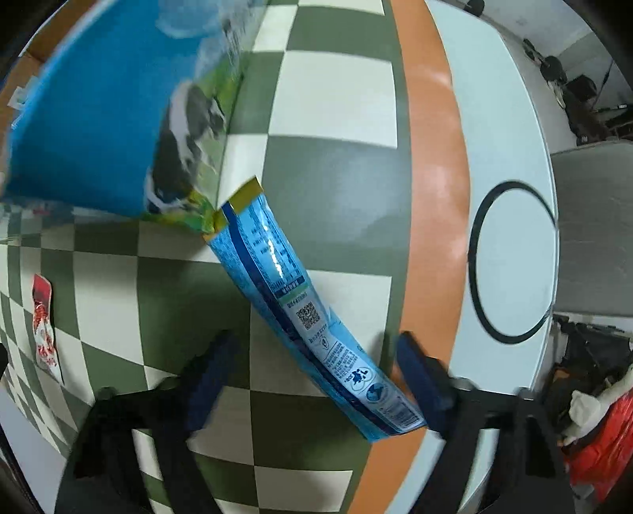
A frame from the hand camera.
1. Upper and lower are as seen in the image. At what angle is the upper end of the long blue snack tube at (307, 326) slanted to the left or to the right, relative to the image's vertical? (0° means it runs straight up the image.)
left by 37 degrees
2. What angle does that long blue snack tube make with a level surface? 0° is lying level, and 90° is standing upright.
4 degrees
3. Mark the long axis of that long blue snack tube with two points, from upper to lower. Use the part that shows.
(219, 200) and (403, 443)
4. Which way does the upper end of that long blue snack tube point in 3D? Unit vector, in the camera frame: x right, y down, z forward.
(-0.59, -0.81, 0.03)
